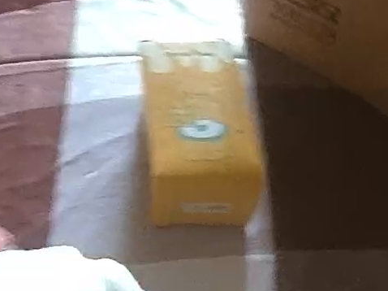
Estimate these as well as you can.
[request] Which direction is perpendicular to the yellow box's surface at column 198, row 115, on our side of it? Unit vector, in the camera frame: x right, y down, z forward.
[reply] (0.07, -0.59, -0.80)
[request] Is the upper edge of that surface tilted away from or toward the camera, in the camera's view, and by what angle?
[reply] away by 40 degrees
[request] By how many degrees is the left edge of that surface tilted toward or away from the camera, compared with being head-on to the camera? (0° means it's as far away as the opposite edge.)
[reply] toward by 5 degrees
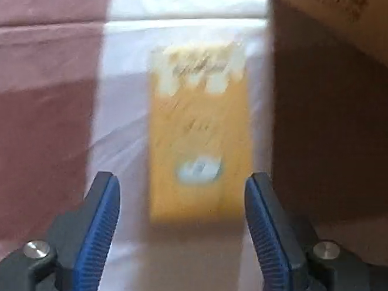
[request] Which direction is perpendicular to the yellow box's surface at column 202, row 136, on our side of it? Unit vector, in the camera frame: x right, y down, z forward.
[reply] (-0.09, -0.10, -0.99)
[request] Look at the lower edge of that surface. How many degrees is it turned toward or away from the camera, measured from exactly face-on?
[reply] toward by 7 degrees
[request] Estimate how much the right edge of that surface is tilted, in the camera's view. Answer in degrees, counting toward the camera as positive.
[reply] 4
